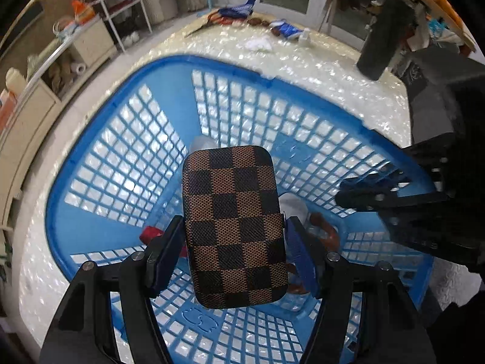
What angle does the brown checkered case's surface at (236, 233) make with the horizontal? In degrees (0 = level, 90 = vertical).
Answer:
4 degrees
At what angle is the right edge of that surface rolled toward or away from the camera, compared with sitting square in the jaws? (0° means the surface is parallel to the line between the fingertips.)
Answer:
toward the camera by 2 degrees
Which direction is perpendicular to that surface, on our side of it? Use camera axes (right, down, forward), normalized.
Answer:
[0.01, -0.23, -0.97]
